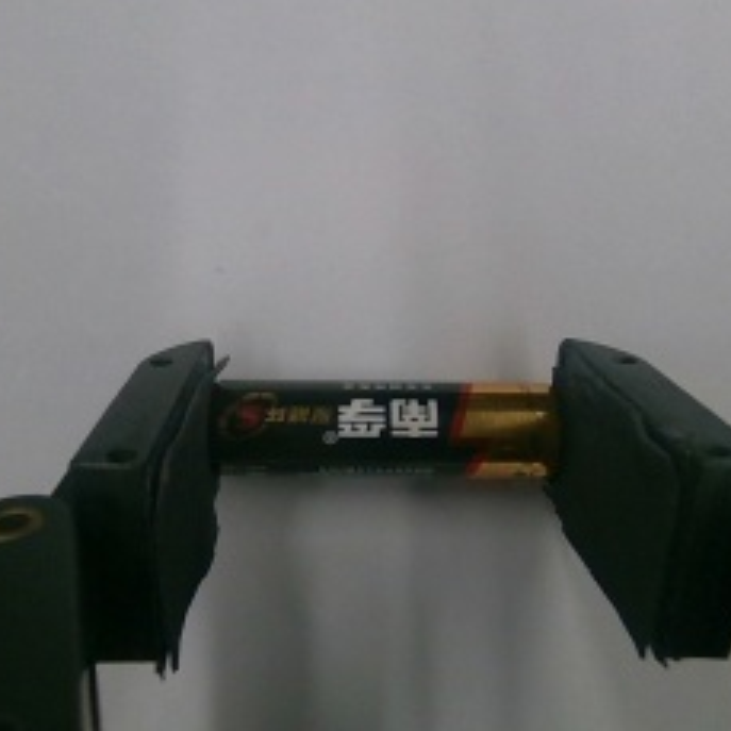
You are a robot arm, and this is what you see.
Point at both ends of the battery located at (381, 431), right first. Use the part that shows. (556, 435) and (212, 427)
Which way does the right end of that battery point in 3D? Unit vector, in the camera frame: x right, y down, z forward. x=1.00, y=0.02, z=0.06
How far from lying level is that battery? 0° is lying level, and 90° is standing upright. 2 deg
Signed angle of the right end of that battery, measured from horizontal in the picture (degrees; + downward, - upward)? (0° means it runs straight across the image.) 1
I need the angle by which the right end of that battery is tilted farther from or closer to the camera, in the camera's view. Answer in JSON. {"direction": "farther", "degrees": 5}
